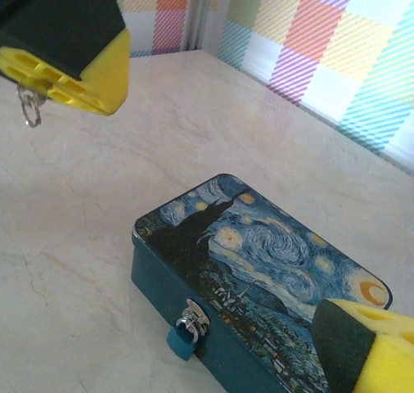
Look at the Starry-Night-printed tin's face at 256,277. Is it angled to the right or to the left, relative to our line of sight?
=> Right
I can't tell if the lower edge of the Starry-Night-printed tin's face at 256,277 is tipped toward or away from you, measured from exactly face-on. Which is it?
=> Toward
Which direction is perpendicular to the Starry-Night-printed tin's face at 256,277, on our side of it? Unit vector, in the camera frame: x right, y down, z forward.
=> (0.21, -0.71, -0.67)
